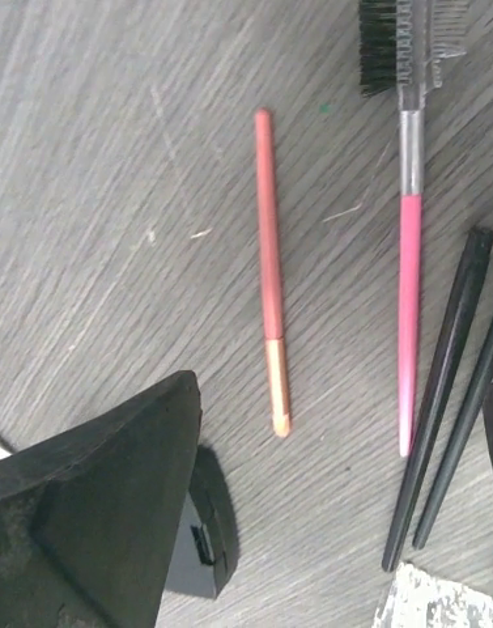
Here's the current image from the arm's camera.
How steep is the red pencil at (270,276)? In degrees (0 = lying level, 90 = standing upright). 1 deg
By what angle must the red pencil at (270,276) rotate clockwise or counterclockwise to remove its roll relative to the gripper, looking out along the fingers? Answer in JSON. {"turn": "none", "degrees": 0}
